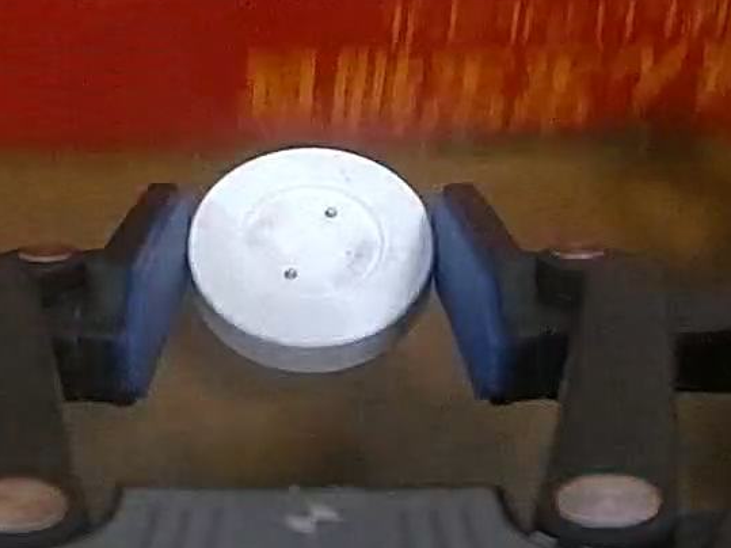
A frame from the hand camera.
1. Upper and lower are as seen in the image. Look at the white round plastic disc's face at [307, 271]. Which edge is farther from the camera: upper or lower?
Upper
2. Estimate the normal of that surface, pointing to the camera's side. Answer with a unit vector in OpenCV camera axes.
[0.04, -0.49, -0.87]
